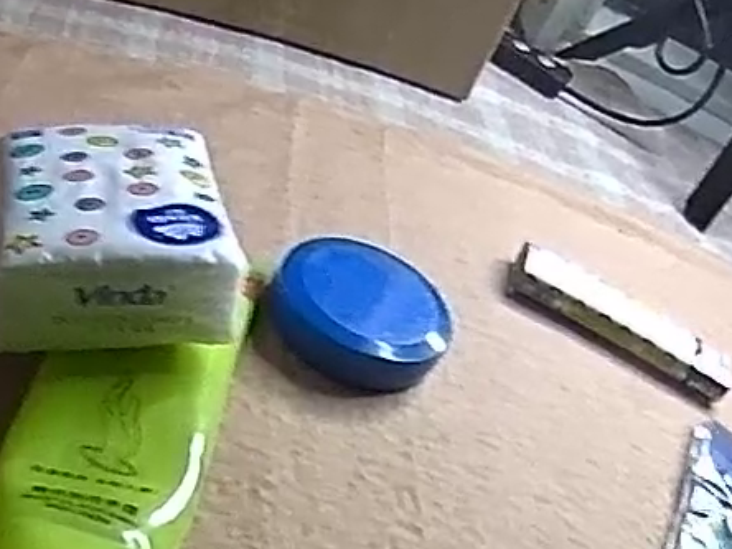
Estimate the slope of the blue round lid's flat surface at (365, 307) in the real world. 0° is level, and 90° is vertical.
1°.
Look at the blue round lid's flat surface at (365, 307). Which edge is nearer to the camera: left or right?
Left.
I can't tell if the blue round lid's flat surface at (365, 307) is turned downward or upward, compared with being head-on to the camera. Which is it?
Up.
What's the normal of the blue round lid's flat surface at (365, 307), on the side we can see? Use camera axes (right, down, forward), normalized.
x=0.39, y=-0.72, z=-0.57
